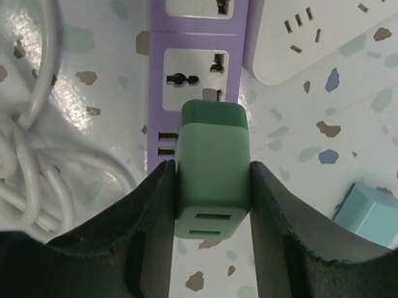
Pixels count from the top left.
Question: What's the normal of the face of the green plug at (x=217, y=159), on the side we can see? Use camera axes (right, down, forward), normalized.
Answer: (0.14, -0.47, -0.87)

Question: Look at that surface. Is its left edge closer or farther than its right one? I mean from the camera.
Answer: closer

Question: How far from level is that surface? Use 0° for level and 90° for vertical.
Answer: 54°

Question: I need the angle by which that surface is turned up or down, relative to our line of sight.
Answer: up by 27°

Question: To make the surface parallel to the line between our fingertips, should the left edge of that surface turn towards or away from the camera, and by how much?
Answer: turn it away from the camera by 10°

